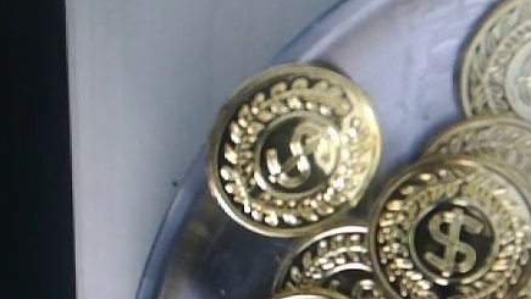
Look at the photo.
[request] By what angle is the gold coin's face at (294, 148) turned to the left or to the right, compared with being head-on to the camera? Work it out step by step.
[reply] Normal (right, down, forward): (0.15, 0.26, -0.95)
Result: right by 11°
